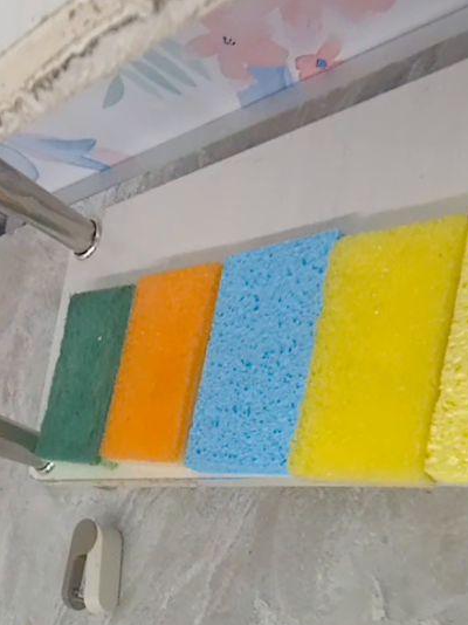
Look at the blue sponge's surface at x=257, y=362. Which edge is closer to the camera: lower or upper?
Lower

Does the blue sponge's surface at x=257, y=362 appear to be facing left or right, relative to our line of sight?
Left

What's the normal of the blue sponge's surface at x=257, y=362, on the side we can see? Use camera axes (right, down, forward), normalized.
(-0.64, -0.37, -0.68)

